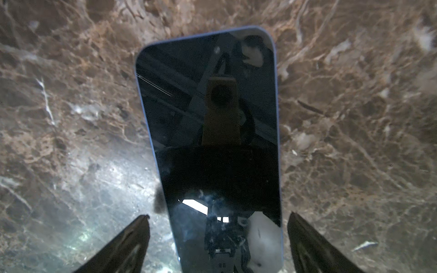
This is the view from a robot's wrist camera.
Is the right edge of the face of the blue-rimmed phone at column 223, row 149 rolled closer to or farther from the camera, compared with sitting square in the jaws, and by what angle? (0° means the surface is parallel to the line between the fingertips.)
1° closer
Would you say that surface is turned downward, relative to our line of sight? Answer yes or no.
Yes
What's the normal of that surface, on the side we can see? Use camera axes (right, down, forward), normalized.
[0.00, 0.23, -0.97]
